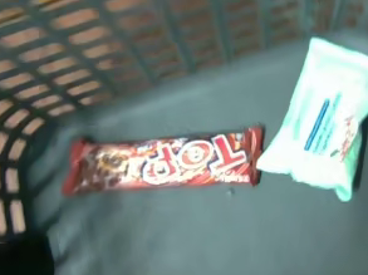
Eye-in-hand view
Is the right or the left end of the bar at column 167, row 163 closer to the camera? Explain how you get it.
Ends: right column 265, row 156; left column 61, row 170
Axis, left to right (right, down, forward): x=0.98, y=-0.07, z=-0.21
Result: The right end.
